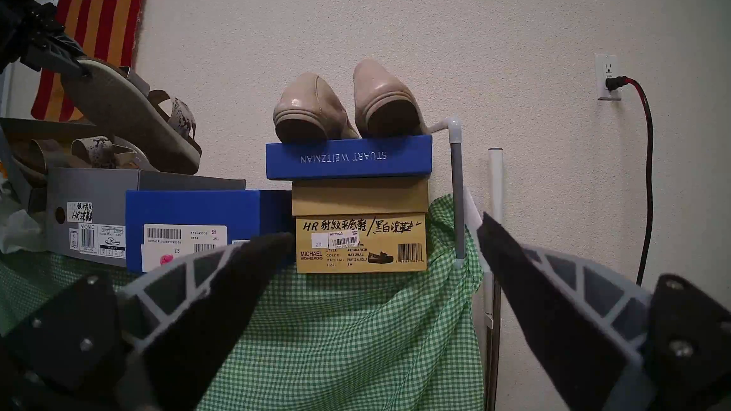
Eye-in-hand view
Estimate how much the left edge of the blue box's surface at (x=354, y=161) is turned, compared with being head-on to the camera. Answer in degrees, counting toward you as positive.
-13

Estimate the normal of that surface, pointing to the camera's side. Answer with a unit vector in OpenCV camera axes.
x=-0.18, y=0.20, z=-0.96

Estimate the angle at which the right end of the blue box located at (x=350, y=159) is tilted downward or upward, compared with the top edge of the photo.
4 degrees upward

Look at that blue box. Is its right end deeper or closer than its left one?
closer

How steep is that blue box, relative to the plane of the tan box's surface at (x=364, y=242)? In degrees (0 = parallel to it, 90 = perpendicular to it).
6 degrees

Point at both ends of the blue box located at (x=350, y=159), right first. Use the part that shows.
(x=432, y=154) and (x=265, y=165)

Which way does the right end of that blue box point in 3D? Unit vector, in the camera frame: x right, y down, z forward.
x=0.98, y=-0.04, z=-0.19

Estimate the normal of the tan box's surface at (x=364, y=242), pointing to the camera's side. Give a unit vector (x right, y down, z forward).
x=-0.08, y=0.08, z=-0.99

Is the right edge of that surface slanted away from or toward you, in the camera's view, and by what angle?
5 degrees toward me

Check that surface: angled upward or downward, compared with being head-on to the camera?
downward

